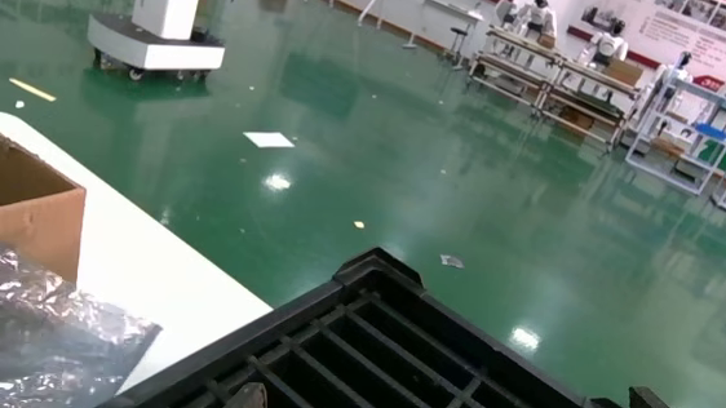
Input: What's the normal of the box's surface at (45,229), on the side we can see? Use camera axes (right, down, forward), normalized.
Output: x=0.83, y=0.45, z=-0.34
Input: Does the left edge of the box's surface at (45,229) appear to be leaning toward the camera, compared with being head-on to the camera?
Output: yes
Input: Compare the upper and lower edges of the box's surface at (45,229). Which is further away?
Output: lower
